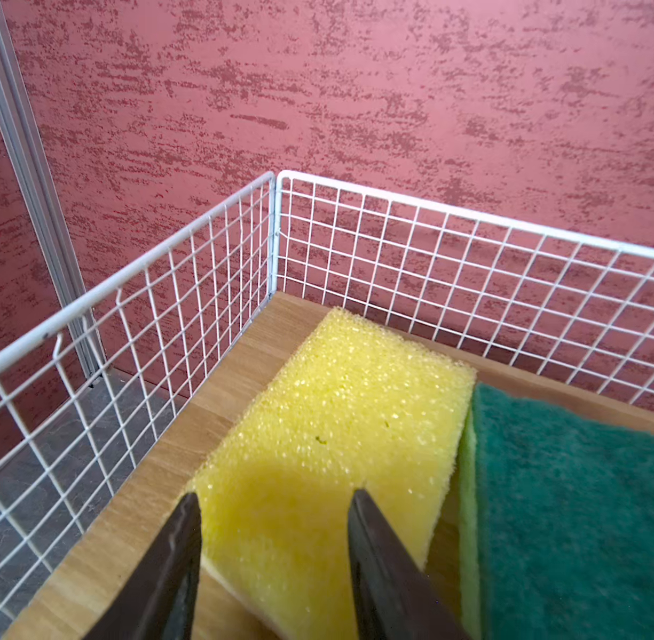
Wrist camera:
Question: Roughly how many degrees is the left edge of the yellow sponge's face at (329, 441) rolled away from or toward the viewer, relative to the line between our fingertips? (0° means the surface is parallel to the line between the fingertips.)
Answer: 4° toward

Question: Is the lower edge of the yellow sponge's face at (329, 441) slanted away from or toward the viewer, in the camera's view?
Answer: toward

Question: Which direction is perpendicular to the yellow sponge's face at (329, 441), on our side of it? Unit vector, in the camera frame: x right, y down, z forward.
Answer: (0.16, -0.78, -0.61)

